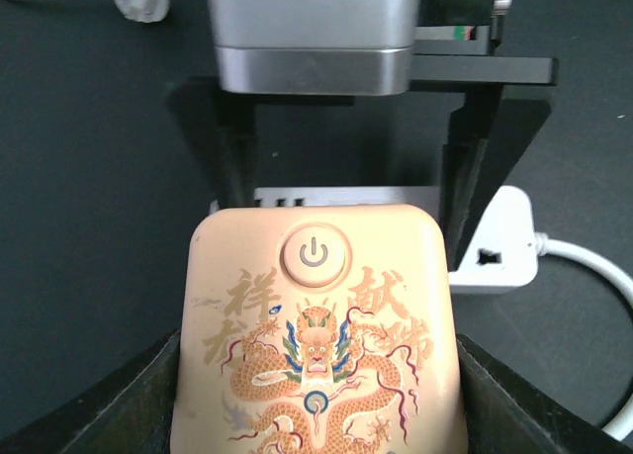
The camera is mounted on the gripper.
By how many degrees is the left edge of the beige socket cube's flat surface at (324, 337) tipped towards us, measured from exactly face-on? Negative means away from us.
-1
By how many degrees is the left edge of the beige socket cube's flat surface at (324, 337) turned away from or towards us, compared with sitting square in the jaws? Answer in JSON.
{"direction": "away", "degrees": 1}
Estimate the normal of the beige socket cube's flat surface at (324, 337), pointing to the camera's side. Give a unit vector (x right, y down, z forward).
x=-0.04, y=-0.29, z=-0.95
